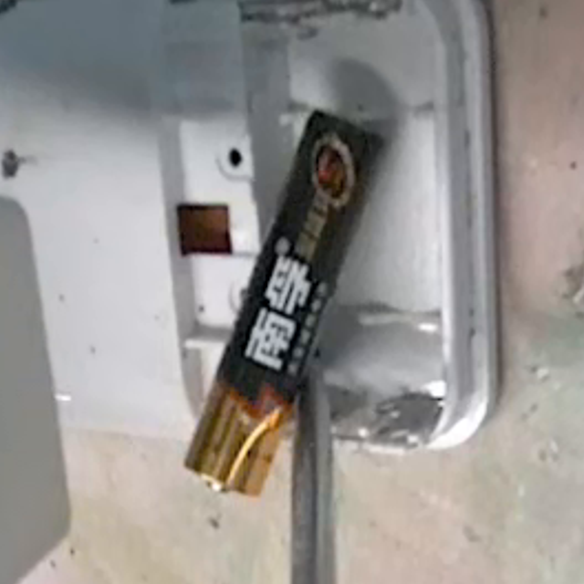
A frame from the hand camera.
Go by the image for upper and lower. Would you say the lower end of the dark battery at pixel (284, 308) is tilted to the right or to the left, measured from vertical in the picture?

to the left

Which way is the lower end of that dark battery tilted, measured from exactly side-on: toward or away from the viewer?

away from the viewer

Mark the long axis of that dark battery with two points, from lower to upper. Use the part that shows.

(222, 488) and (348, 121)

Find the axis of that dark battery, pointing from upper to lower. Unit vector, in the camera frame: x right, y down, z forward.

(-0.35, 0.92, 0.17)

